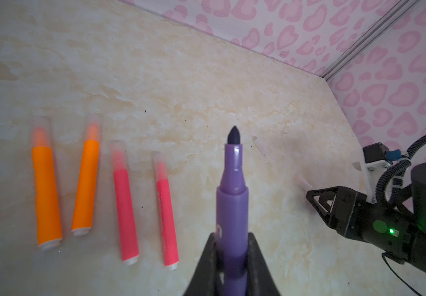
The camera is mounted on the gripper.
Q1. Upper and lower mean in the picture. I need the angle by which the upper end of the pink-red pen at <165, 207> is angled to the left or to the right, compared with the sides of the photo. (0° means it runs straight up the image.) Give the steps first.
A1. Ends: upper <157, 152>; lower <173, 269>
Result: 8° left

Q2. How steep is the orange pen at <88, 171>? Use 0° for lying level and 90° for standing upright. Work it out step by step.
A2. Ends: lower <80, 235>; upper <96, 113>
Axis, upper to lower (right, down, forward): [0.18, 0.88, -0.44]
Up: [0.37, -0.44, -0.82]
Result: 2°

